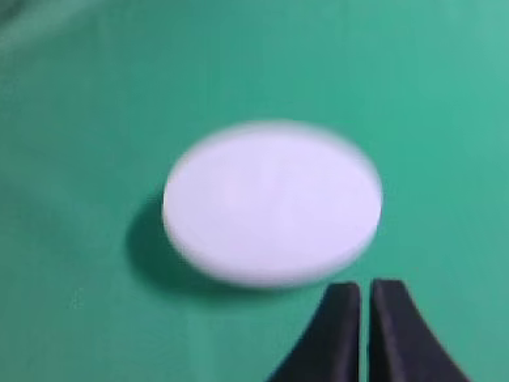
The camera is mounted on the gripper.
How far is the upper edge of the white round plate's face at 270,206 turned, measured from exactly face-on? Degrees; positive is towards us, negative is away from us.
-47

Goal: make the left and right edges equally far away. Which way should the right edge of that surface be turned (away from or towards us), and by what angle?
turn it away from us by 4°

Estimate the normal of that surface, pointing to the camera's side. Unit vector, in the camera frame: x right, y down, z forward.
x=-0.07, y=-0.75, z=-0.66

